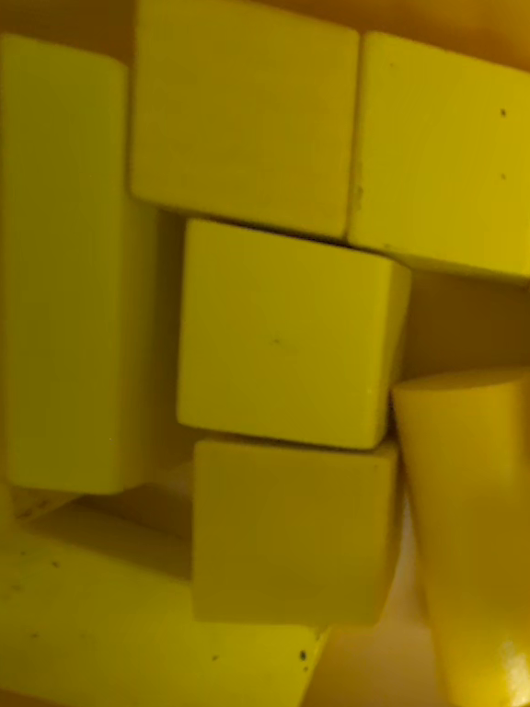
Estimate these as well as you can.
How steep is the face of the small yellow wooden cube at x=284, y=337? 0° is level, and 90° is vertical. 1 degree.
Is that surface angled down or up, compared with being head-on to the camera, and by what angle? Down by 4 degrees.
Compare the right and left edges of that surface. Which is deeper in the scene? The left edge.
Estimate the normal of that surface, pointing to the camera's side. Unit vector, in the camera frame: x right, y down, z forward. x=-0.31, y=0.09, z=-0.95
